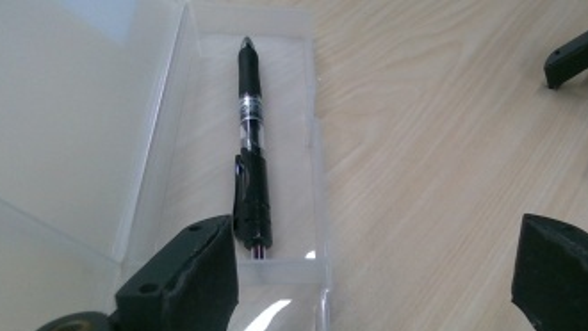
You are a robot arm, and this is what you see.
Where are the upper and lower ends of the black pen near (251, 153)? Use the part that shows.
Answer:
(248, 38) and (253, 259)
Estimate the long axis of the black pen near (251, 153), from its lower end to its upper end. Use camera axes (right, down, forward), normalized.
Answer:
x=-0.07, y=-0.78, z=0.62
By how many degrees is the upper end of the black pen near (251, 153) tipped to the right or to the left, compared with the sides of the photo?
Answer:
Left by 1°
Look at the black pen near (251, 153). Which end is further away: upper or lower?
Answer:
Upper
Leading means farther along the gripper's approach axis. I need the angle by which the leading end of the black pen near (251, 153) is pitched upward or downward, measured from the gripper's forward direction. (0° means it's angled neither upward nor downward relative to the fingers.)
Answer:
Up by 42°
